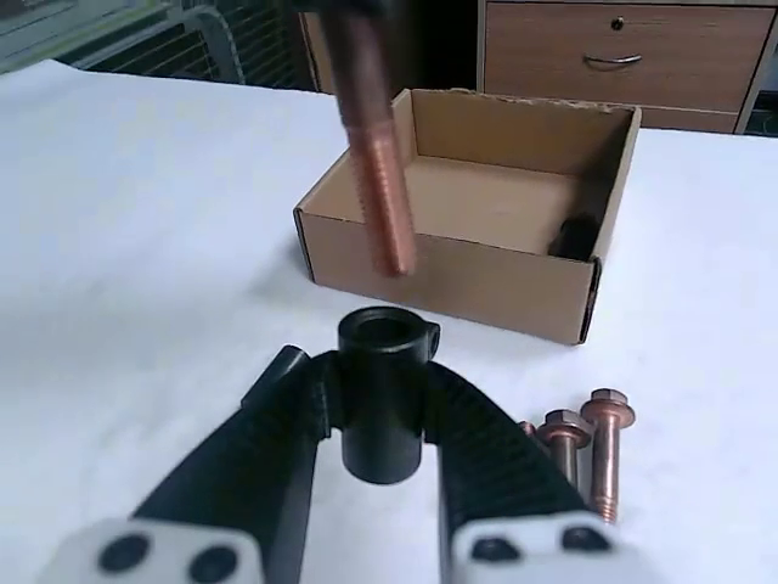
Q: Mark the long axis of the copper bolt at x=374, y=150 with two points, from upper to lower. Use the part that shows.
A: x=346, y=6 and x=399, y=276
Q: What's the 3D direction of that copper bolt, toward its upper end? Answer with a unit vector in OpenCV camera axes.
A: x=-0.19, y=-0.92, z=-0.36
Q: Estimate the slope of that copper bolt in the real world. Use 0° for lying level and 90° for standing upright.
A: 69 deg
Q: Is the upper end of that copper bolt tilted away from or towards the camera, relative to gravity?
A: away from the camera
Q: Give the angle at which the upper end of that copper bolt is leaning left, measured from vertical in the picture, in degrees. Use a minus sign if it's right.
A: 11
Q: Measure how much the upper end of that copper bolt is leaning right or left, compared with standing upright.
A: 5 deg left
